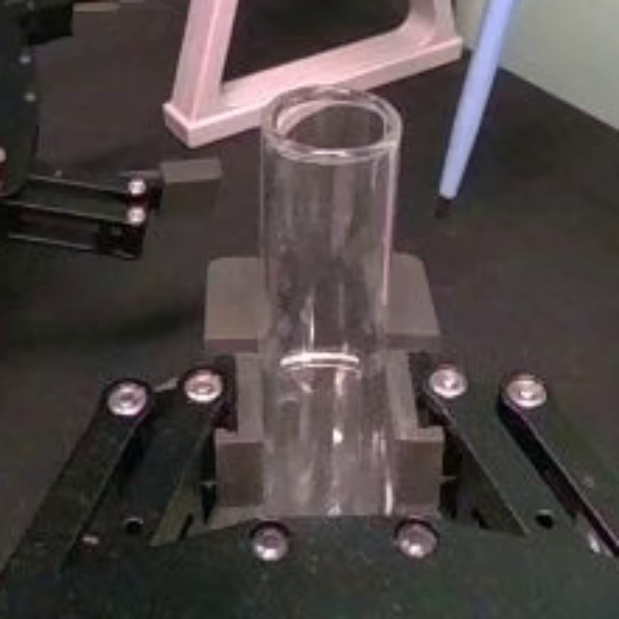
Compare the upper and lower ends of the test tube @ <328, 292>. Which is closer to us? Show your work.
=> Ends: upper <334, 88>; lower <321, 519>
Axis, lower to upper (right, down, forward): [0.03, -0.89, -0.45]
Result: Upper.
